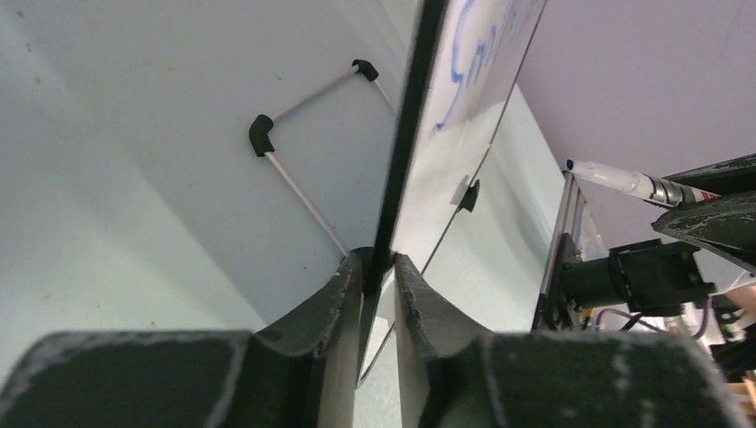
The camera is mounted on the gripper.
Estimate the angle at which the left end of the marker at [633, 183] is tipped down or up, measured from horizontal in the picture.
15° up
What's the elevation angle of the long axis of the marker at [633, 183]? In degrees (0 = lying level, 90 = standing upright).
30°
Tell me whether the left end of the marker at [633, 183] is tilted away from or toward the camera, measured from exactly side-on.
toward
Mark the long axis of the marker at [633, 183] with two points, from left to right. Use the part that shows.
[565, 165] and [714, 205]
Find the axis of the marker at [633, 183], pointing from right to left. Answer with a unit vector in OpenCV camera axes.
x=-0.96, y=-0.20, z=-0.20
